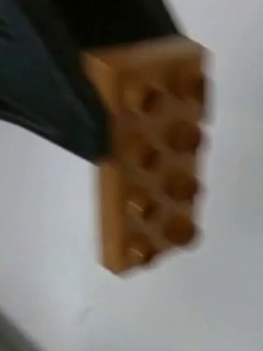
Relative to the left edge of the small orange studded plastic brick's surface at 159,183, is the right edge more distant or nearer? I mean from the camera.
More distant.

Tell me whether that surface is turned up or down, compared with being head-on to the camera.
Down.

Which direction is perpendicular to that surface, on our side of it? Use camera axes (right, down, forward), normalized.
(0.45, 0.41, -0.79)

